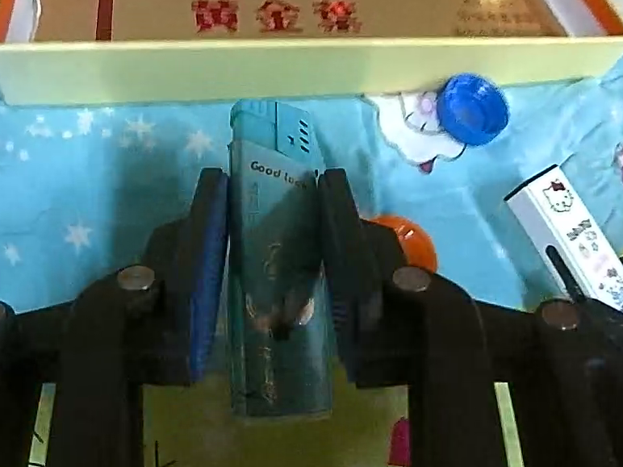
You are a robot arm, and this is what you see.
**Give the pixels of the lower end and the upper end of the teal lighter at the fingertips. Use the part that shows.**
(284, 417) and (271, 100)

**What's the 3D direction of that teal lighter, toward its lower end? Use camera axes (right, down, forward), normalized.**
[0.07, 0.96, -0.26]

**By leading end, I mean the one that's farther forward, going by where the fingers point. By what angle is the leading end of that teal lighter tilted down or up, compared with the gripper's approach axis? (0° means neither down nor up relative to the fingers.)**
Up by 39°.

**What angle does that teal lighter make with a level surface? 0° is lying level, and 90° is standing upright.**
6°.

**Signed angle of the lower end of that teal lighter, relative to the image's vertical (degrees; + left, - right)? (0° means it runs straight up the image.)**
-2

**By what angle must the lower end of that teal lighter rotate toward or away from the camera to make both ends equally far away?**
Turn it away from the camera by 13°.

